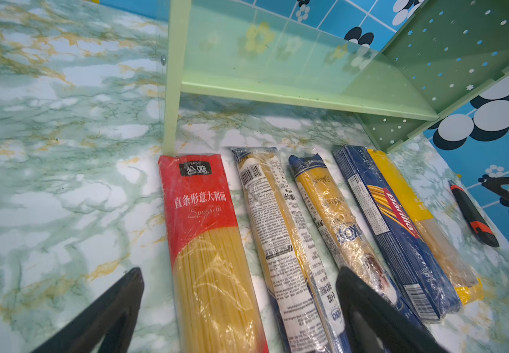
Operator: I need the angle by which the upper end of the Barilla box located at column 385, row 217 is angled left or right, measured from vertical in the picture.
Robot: Left by 28 degrees
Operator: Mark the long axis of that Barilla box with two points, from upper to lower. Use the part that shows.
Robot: column 346, row 144 and column 442, row 321
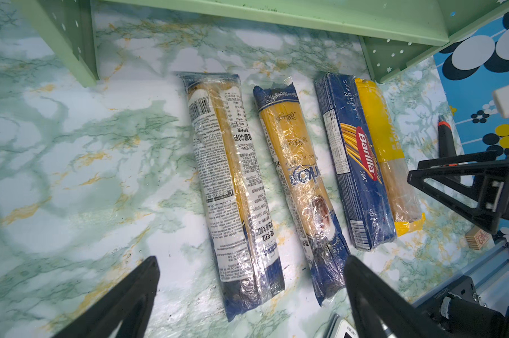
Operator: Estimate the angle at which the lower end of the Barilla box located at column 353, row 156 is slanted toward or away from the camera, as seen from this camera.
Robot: Toward by 5 degrees
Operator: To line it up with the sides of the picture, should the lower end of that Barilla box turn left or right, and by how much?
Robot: Turn it left by 14 degrees
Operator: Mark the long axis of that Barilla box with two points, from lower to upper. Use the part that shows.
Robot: column 378, row 250 and column 331, row 71
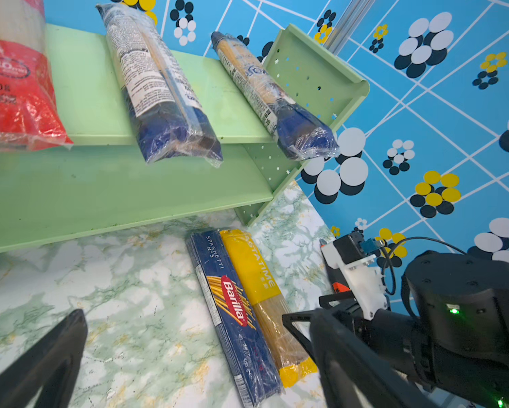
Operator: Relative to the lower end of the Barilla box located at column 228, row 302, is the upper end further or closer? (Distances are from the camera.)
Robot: Further
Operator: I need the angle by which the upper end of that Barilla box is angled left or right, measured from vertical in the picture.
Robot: Left by 22 degrees
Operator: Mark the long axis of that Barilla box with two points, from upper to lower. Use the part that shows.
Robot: column 199, row 229 and column 266, row 401
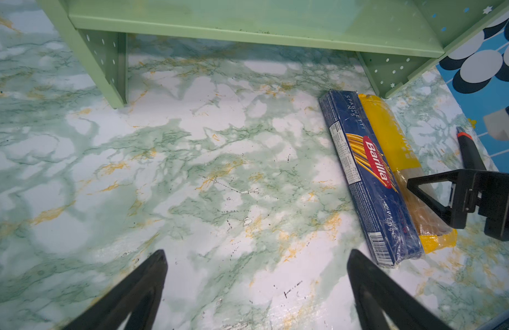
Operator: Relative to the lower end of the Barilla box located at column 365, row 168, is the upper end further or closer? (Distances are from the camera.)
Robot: Further
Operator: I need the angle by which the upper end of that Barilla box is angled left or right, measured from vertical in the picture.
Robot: Left by 20 degrees
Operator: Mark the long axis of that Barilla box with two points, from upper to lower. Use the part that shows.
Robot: column 336, row 87 and column 402, row 266
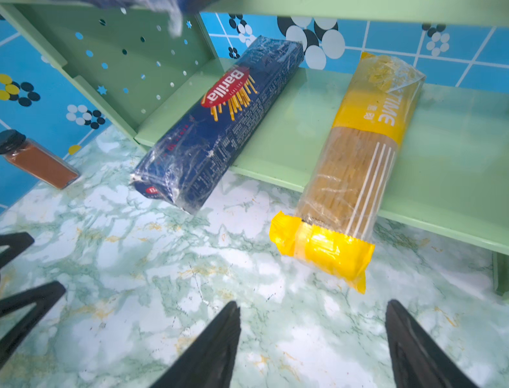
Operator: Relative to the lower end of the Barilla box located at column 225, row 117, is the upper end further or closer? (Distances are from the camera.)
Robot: Further
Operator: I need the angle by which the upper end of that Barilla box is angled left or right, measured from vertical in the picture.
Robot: Right by 39 degrees
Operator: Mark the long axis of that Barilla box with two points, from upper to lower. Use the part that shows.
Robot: column 293, row 33 and column 156, row 203
